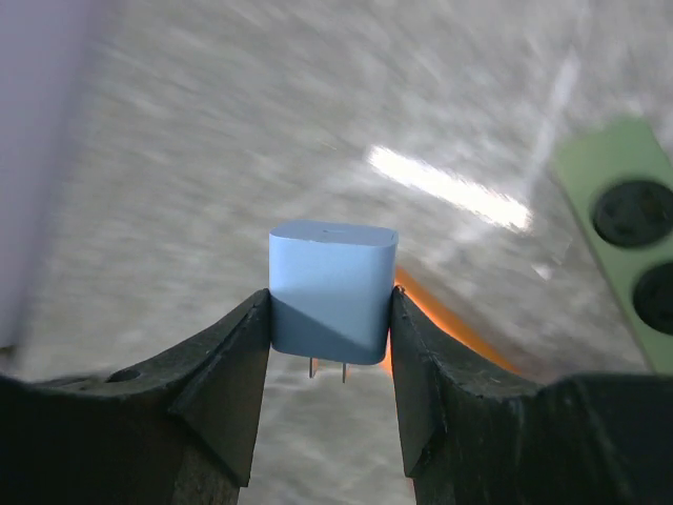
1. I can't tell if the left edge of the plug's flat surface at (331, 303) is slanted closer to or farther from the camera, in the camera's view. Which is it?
farther
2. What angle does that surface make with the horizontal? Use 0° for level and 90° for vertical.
21 deg
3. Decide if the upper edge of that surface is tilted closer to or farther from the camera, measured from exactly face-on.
closer
